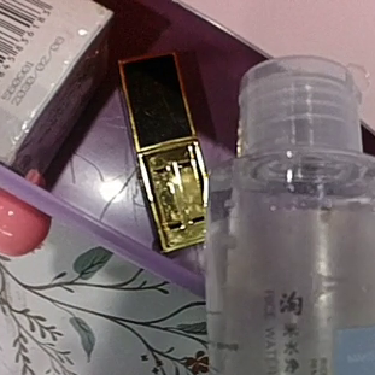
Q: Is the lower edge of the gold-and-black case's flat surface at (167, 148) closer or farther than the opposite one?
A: Closer
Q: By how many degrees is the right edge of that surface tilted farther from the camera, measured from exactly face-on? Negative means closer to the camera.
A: 7
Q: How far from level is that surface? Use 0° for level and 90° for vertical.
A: 1 degree
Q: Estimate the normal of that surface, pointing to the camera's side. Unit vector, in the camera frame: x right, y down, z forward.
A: [0.17, -0.13, -0.98]
